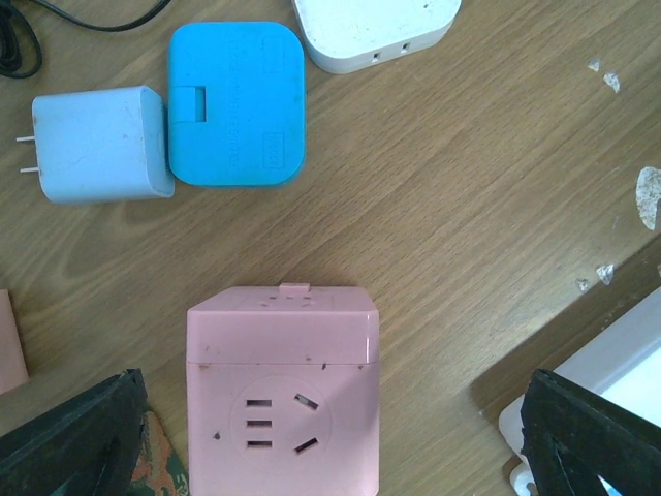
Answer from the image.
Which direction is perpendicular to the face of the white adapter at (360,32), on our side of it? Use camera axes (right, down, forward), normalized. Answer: (0.02, 0.08, -1.00)
